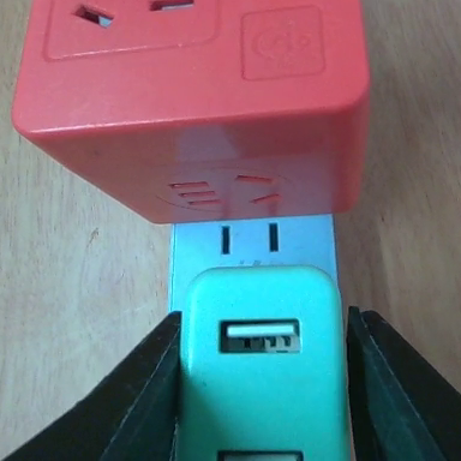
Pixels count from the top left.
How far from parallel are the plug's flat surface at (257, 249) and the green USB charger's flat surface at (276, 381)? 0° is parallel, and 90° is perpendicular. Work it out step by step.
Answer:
Normal (right, down, forward): (-0.21, -0.14, -0.97)
Other normal: (-0.20, -0.16, -0.97)
Result: 1 degree
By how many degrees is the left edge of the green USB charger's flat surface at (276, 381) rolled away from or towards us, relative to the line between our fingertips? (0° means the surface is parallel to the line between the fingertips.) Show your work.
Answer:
Normal (right, down, forward): (-0.20, -0.16, -0.97)
Line between the fingertips: (1.00, 0.01, -0.09)
Result: 6 degrees away from us
